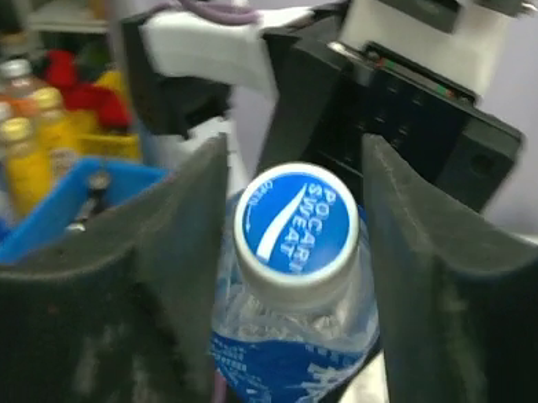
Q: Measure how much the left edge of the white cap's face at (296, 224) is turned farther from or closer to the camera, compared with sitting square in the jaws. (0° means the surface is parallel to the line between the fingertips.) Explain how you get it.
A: Normal (right, down, forward): (-0.10, -0.29, -0.95)
Line between the fingertips: (0.99, 0.00, -0.10)
Result: 0°.
